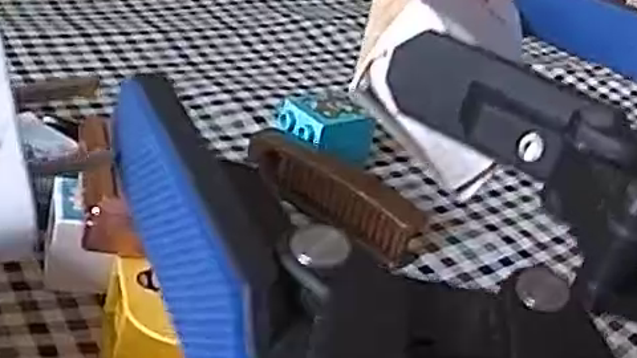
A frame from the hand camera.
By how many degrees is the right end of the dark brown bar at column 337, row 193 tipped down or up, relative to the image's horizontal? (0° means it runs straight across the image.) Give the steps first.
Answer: Ends: right column 423, row 244; left column 250, row 141
Result: Down by 31 degrees.
